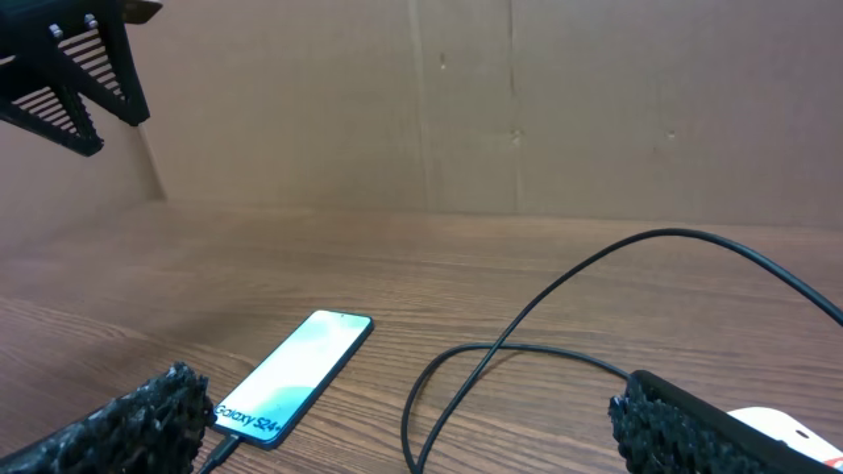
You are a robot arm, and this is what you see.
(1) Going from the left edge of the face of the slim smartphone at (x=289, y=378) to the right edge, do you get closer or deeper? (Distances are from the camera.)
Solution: Closer.
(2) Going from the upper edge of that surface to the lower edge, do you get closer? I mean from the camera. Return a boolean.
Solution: True
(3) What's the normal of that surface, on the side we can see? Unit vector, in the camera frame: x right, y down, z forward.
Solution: [-0.15, -0.90, -0.42]
